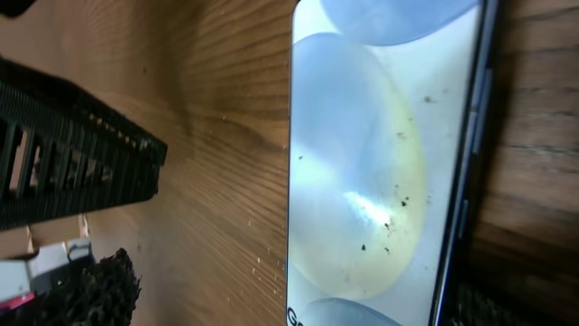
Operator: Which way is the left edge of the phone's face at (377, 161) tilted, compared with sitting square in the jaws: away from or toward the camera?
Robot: Away from the camera.
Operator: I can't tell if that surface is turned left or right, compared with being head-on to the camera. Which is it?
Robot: Left.
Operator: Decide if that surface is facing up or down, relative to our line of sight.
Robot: Down.
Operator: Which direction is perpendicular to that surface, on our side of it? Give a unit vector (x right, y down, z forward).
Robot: (-0.73, 0.16, -0.67)
